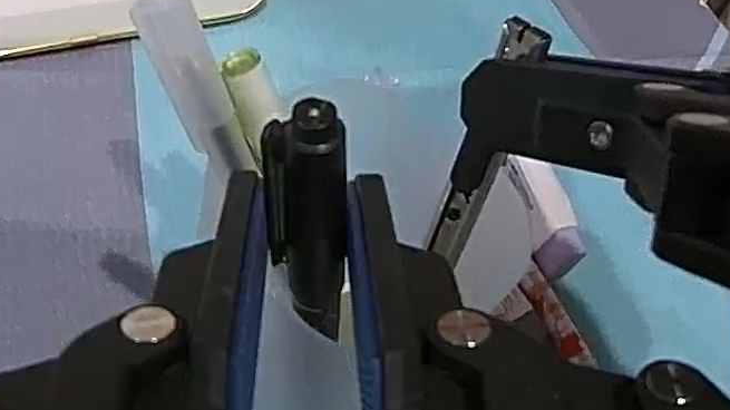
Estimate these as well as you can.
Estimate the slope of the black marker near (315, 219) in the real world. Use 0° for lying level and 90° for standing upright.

63°

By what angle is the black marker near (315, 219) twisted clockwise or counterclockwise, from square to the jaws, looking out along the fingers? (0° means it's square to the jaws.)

3° CCW

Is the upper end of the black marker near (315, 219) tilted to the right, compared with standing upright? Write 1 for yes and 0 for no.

0

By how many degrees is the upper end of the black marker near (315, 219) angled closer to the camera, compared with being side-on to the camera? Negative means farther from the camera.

35

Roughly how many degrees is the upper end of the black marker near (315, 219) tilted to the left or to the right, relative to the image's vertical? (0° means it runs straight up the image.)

2° left

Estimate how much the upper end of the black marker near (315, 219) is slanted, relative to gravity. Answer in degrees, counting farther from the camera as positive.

17

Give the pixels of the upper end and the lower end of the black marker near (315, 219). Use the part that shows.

(310, 98) and (320, 339)

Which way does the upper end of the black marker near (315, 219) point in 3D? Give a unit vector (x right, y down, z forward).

[0.00, -0.84, -0.55]

